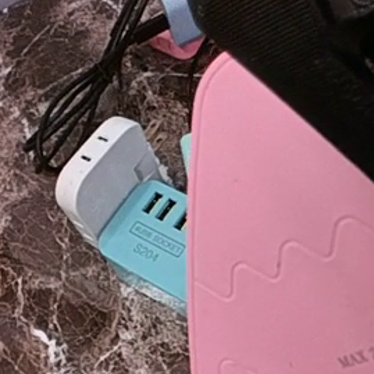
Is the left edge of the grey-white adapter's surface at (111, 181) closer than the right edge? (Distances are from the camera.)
yes
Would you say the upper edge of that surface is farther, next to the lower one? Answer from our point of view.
no
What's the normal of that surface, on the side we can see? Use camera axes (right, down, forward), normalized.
x=0.75, y=0.34, z=-0.56
